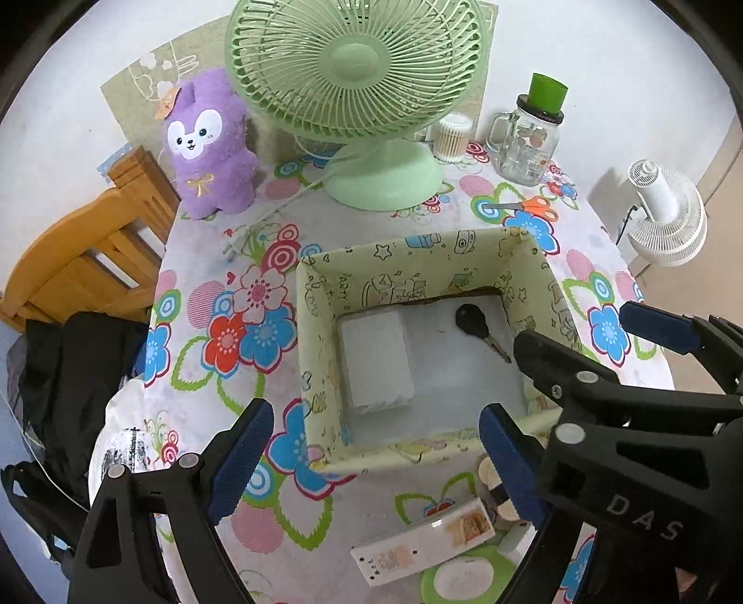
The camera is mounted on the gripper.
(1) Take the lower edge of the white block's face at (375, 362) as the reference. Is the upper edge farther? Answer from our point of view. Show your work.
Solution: Normal (right, down, forward): (-0.08, -0.44, -0.90)
Result: yep
